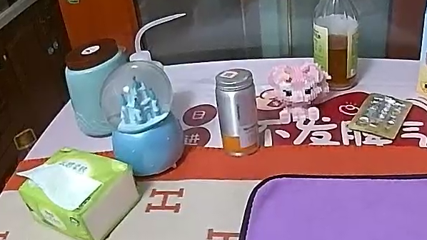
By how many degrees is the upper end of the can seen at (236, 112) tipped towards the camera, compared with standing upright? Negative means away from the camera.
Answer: -8
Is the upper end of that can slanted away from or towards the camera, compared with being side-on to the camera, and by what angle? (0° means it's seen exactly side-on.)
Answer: towards by 24 deg
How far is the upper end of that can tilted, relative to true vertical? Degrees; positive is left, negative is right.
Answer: -2
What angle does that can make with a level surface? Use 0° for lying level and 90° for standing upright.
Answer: 81 deg
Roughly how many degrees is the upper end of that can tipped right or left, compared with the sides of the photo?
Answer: left by 5 deg
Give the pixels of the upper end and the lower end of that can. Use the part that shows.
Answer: (233, 68) and (241, 155)
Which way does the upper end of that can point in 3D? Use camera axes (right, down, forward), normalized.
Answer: x=-0.12, y=-0.91, z=-0.41
